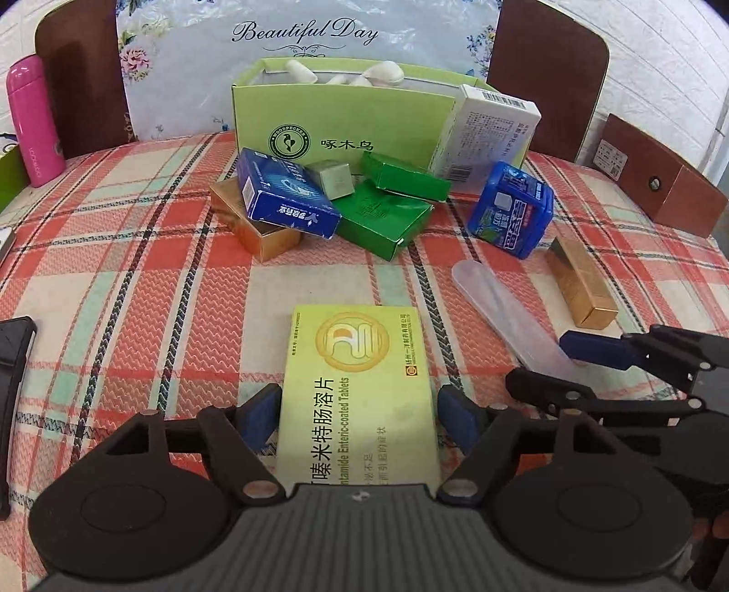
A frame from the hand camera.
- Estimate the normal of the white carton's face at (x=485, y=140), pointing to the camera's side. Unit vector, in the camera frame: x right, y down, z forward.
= (0.03, 0.92, -0.39)
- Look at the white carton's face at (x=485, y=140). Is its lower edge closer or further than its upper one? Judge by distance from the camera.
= Further
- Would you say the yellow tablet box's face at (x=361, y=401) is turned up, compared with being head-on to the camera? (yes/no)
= Yes
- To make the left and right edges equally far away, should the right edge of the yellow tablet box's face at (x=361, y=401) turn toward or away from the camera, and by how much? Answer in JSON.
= {"turn": "toward", "degrees": 3}
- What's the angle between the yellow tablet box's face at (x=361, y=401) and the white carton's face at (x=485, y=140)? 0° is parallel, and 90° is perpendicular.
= 73 degrees
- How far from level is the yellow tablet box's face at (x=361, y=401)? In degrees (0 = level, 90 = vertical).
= 4 degrees
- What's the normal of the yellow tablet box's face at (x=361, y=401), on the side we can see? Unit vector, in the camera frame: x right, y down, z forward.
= (0.05, -0.65, -0.76)
